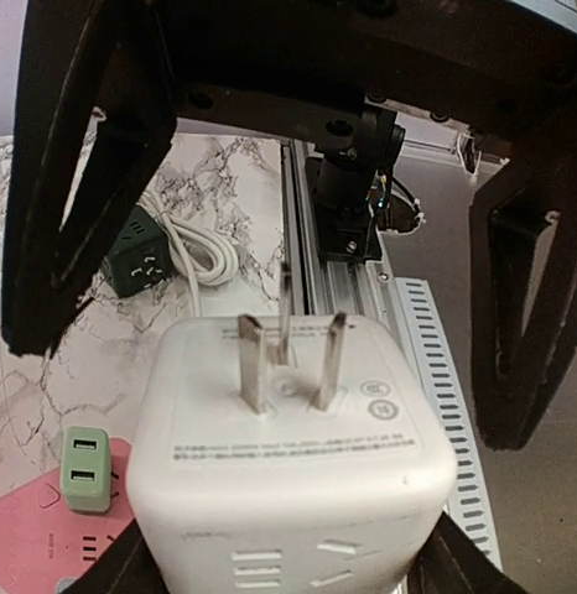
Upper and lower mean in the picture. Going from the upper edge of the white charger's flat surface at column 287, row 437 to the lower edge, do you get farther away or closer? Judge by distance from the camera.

Closer

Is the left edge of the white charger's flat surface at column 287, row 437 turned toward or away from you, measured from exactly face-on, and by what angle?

2° toward

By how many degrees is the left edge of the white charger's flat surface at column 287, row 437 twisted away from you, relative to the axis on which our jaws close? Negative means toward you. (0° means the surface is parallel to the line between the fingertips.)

-3

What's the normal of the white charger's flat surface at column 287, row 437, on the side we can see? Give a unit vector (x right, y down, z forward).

x=0.03, y=-0.85, z=-0.52

